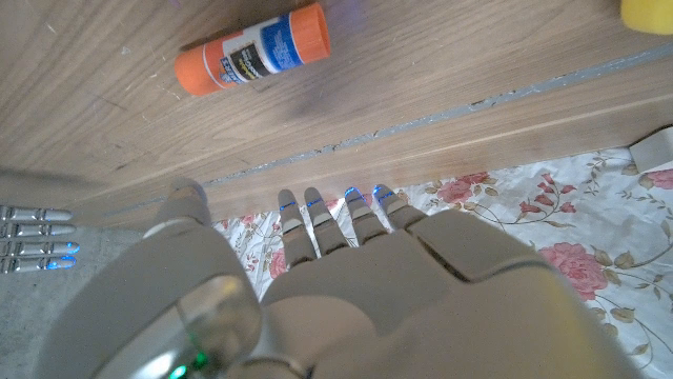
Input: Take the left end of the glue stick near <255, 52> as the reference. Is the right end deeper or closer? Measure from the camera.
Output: closer
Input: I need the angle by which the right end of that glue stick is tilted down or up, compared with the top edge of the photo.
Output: 18° up
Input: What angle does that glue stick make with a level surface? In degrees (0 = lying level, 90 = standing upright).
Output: 0°
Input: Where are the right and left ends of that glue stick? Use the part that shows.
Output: <327, 29> and <177, 77>
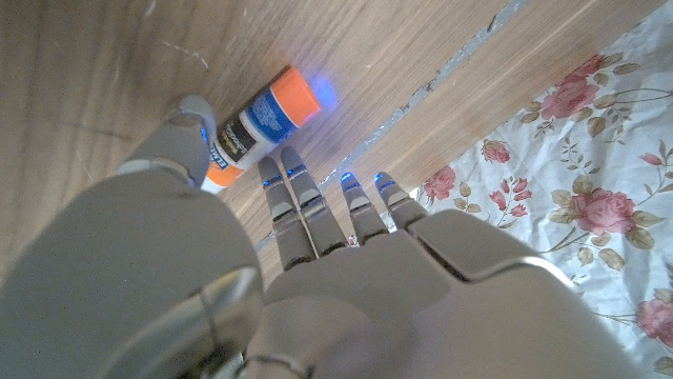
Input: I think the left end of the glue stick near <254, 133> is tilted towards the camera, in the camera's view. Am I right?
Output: no
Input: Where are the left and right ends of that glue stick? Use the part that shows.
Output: <199, 185> and <306, 83>
